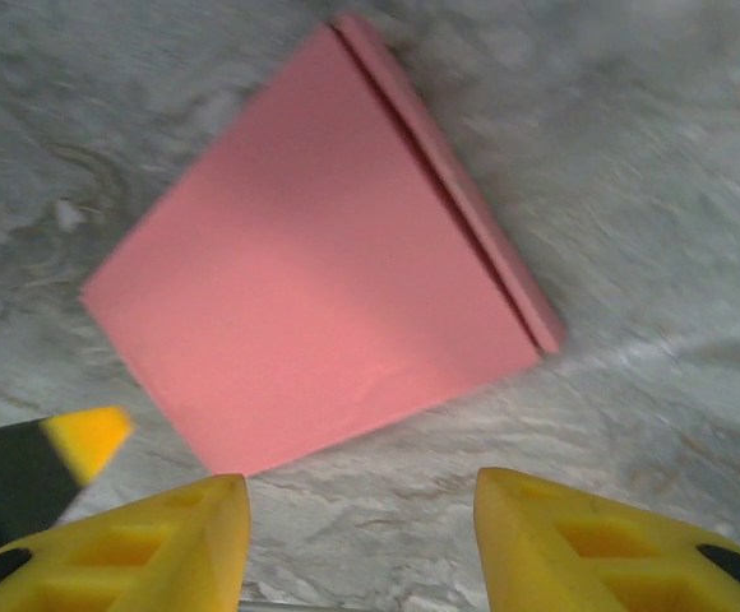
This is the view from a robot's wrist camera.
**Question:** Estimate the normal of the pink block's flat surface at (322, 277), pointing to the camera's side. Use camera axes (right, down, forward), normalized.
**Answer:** (-0.38, 0.35, -0.85)

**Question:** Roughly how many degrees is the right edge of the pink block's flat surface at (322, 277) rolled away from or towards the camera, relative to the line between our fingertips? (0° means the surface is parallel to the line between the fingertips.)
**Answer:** Towards the camera by 24 deg

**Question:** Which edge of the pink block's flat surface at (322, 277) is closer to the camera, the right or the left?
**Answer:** The right edge

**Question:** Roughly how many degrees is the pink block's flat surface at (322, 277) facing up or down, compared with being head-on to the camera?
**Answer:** Down by 20 deg

